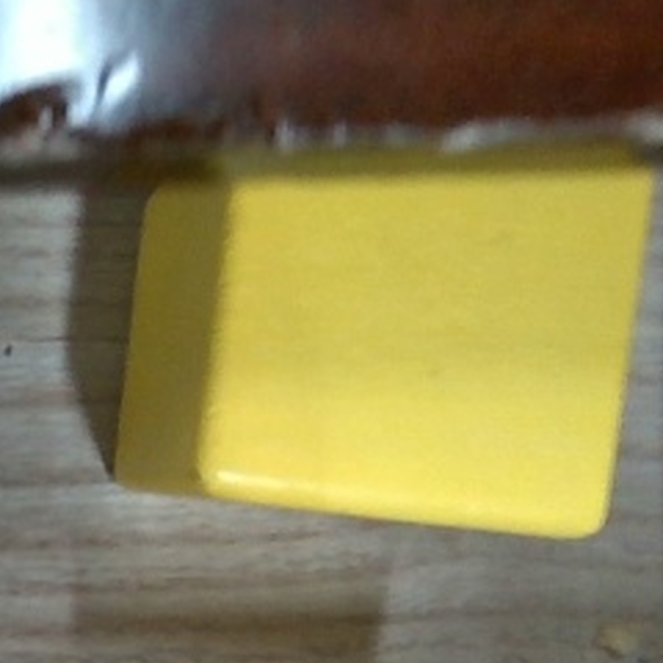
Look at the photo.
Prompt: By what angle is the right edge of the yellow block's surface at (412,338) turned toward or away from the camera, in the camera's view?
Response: 27° away from the camera

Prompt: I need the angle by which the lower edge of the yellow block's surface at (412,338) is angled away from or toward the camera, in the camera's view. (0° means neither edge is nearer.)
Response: 7° toward the camera

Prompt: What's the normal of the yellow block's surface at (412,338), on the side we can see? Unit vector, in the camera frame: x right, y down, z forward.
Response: [0.39, -0.11, -0.91]

